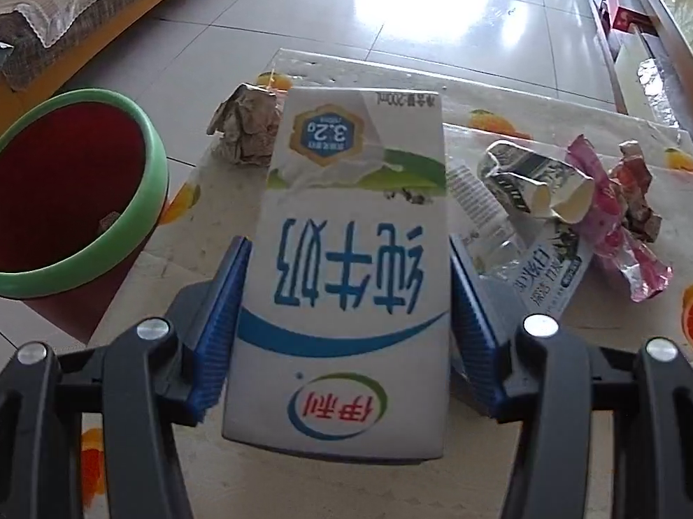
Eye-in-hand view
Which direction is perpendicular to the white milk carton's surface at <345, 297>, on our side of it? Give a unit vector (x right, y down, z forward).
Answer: [-0.09, -0.35, -0.93]
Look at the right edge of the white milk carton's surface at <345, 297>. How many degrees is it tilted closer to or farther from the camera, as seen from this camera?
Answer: Closer by 5°.
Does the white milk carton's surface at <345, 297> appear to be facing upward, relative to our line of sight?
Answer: Yes.
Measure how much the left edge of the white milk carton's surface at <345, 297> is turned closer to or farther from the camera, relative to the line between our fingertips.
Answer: Farther by 5°.
